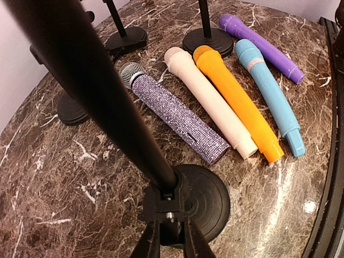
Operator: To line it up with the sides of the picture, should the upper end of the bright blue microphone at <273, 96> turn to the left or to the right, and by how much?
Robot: turn it 29° right
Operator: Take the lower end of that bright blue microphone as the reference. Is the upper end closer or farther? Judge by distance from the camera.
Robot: farther
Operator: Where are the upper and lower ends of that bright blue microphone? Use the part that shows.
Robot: <238, 41> and <301, 155>
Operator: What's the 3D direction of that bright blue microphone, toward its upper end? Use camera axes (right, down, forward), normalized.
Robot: (-0.20, -0.87, 0.45)
